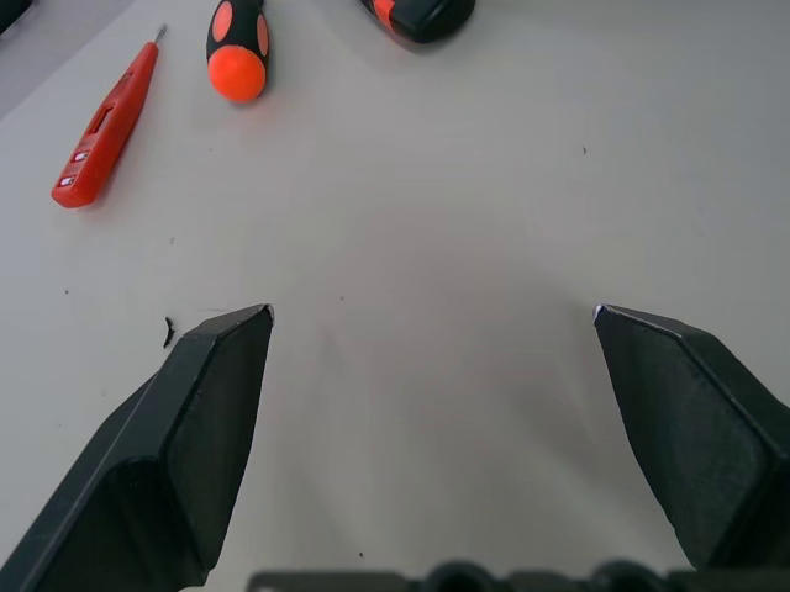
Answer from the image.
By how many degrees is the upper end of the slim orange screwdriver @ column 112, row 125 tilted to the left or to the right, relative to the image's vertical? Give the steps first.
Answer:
Ends: upper column 157, row 40; lower column 68, row 209
Result: right by 28°
